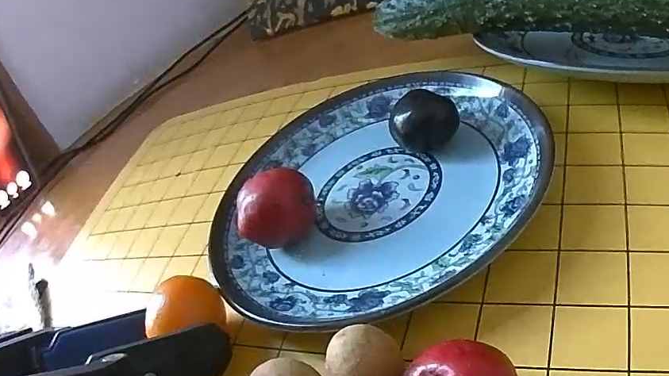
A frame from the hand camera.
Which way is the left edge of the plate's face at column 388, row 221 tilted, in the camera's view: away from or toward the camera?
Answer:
Away
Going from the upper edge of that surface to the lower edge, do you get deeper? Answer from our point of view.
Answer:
No
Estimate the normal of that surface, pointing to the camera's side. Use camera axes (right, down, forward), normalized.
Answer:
(-0.39, -0.73, -0.56)
